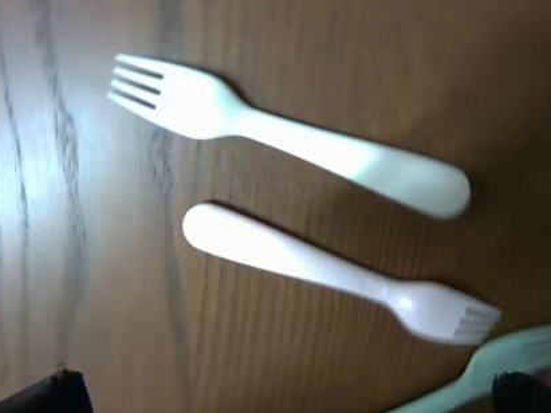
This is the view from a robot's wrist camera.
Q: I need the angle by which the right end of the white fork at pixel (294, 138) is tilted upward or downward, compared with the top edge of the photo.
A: 19 deg down
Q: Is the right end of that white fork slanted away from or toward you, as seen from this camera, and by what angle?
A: 5 deg away
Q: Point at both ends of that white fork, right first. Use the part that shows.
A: (469, 199) and (111, 75)
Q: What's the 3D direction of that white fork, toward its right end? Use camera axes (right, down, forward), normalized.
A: (0.95, 0.31, 0.08)
